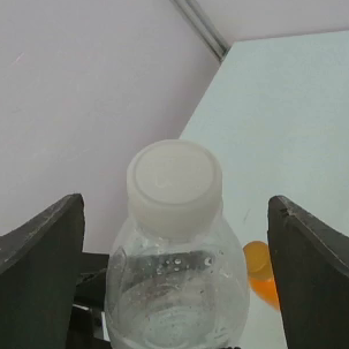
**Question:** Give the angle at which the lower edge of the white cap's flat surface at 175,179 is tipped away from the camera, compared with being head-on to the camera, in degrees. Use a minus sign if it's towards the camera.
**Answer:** -31

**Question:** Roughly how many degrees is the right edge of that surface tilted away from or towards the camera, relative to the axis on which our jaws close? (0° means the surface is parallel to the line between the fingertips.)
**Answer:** 2 degrees away from the camera

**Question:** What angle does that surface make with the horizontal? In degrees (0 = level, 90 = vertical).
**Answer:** 38 degrees

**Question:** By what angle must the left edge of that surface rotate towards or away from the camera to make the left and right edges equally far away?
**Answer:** turn it 1 degree away from the camera

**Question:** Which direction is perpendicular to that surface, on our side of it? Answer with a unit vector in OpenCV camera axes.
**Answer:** [0.02, -0.52, -0.86]

